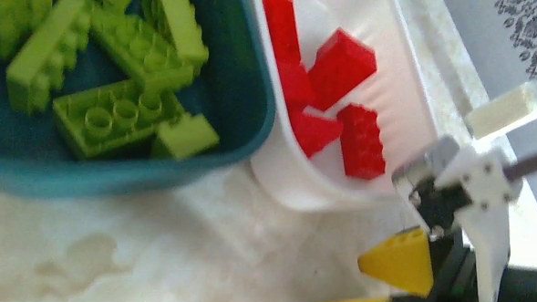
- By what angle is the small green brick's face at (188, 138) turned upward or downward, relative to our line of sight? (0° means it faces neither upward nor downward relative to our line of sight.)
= Up by 33°.
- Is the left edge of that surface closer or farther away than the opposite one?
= Closer.
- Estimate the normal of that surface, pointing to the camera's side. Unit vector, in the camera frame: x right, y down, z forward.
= [0.39, -0.51, -0.77]
